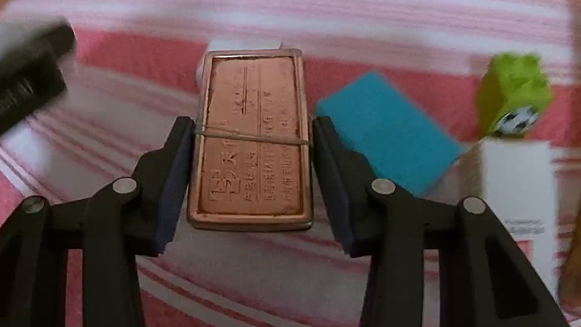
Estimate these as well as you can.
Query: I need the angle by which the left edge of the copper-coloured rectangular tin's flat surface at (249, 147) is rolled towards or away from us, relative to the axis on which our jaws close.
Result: 7 degrees away from us.
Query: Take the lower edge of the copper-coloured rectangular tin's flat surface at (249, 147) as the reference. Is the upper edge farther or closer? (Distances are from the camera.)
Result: Farther.
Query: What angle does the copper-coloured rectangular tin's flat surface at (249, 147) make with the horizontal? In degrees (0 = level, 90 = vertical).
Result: 8 degrees.
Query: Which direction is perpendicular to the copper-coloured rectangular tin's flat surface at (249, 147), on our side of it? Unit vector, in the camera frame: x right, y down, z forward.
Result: [-0.02, -0.36, -0.93]
